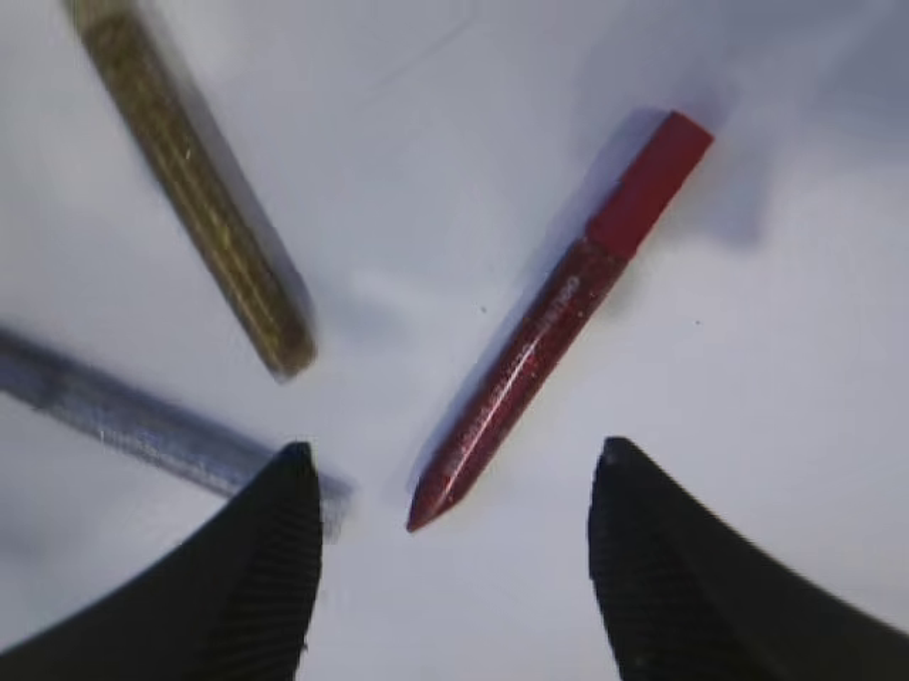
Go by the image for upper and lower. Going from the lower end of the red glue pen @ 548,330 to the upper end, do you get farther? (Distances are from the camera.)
No.
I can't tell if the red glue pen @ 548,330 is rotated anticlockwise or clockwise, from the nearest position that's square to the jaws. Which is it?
Clockwise.
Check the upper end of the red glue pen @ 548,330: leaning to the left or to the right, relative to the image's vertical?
Right.
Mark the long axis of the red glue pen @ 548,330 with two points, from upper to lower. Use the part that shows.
694,122 and 409,530
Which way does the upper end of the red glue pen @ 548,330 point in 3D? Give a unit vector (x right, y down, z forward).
[0.48, -0.76, -0.44]
